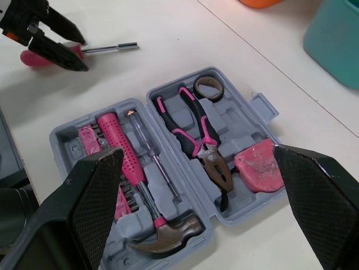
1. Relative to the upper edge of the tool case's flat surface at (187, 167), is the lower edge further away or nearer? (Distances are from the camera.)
nearer
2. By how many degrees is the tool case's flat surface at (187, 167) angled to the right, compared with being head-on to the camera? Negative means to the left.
5
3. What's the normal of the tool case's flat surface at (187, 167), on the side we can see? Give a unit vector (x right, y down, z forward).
[0.05, -0.50, -0.87]
